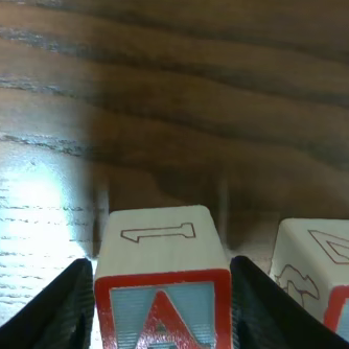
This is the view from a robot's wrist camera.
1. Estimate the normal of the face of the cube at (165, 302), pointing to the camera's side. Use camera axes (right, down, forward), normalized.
x=0.08, y=0.30, z=-0.95
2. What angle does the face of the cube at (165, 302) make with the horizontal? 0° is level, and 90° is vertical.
3 degrees.
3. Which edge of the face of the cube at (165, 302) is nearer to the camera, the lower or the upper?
Upper.
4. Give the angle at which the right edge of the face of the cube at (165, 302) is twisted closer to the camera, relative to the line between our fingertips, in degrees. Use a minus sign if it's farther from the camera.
-2
